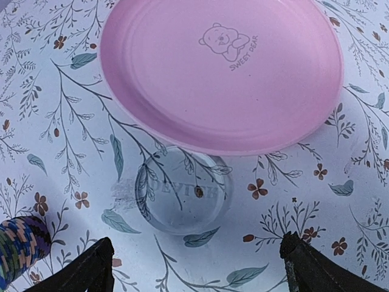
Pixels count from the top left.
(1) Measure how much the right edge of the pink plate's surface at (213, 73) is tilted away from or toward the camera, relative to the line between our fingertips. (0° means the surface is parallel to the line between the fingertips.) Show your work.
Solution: Normal (right, down, forward): (-0.03, -0.18, -0.98)
Line between the fingertips: (1.00, -0.02, -0.01)
Result: Toward by 1 degree
